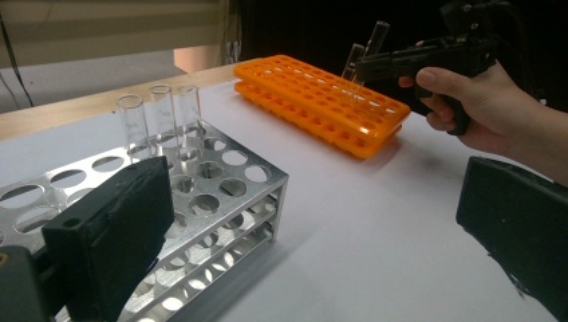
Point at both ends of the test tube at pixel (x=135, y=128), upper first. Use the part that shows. (x=129, y=94) and (x=141, y=161)
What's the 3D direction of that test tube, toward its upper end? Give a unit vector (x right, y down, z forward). (0.24, -0.66, -0.71)
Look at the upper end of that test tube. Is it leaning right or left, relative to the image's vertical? left
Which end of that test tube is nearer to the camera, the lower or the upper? upper
